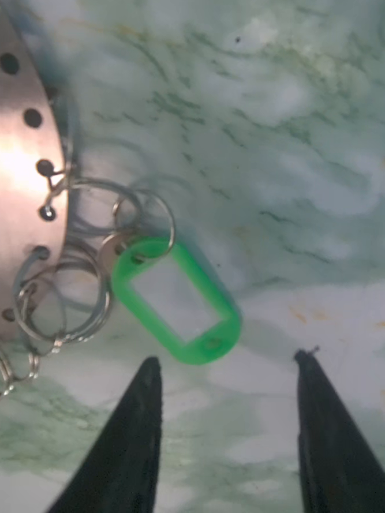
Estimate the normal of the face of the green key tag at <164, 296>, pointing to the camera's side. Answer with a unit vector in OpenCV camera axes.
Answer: [0.03, 0.62, -0.78]
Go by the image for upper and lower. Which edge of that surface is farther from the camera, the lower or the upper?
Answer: Lower.
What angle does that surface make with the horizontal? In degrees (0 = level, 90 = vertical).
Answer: 1 deg.
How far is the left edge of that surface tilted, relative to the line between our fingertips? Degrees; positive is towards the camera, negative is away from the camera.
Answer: 5
